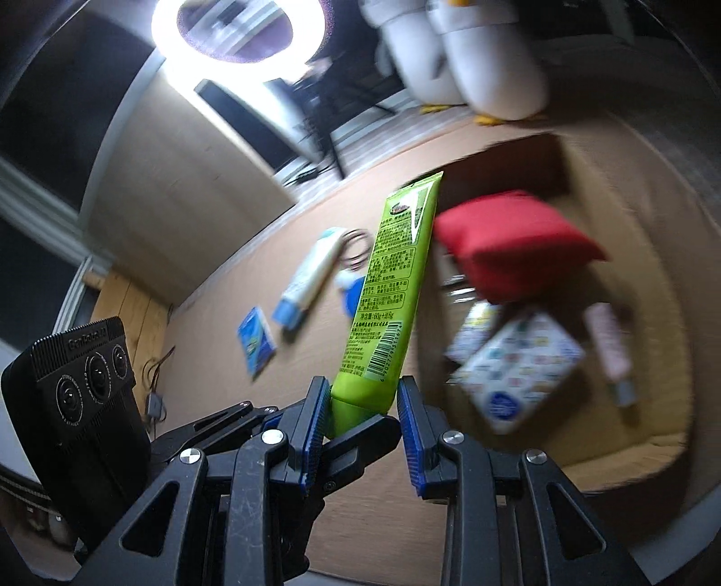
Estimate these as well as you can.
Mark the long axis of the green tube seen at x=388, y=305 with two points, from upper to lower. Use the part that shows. x=421, y=166 and x=351, y=444
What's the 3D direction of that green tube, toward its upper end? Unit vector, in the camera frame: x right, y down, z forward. (0.26, -0.91, 0.32)
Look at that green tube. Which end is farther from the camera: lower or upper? upper
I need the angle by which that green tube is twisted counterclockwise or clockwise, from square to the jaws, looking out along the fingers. clockwise by 17°
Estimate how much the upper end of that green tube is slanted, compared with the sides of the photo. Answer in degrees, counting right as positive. 14
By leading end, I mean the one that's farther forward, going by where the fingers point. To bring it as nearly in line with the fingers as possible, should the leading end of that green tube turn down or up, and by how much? turn it down by 60°
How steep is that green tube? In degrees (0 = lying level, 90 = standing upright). 1°
